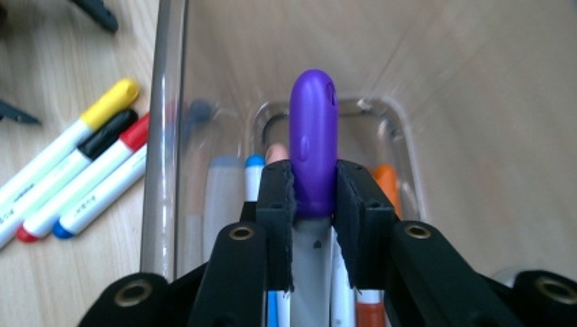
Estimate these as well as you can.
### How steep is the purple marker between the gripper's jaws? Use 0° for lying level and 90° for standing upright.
10°.

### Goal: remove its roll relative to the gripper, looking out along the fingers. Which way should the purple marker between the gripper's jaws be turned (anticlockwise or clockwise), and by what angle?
Turn it 1° clockwise.

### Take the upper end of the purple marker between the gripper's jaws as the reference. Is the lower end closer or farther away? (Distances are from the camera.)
Closer.

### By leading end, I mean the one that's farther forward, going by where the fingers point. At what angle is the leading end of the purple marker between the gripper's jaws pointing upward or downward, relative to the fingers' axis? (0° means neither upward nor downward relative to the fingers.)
68° upward.

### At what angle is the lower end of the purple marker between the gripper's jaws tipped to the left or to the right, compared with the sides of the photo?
1° to the right.

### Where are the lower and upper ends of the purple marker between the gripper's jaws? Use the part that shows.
(316,217) and (312,70)

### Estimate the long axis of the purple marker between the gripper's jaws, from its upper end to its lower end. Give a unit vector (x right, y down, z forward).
(0.02, 1.00, -0.08)

